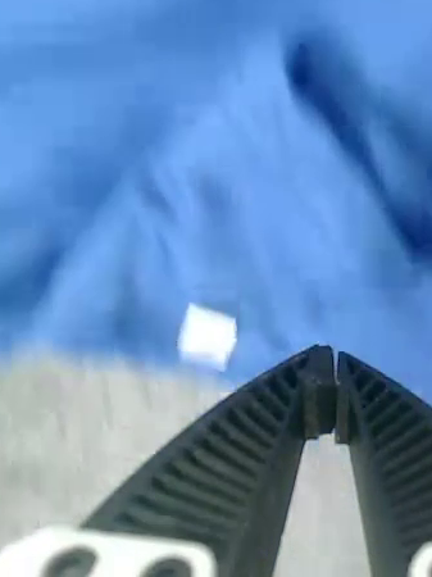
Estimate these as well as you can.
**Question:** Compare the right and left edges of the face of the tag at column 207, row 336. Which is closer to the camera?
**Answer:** Right.

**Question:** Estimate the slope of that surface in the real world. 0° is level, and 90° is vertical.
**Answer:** 1°.

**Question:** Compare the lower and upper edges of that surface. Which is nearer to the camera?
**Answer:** Upper.

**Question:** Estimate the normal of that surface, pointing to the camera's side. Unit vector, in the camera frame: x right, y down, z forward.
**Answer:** (-0.25, 0.39, -0.89)

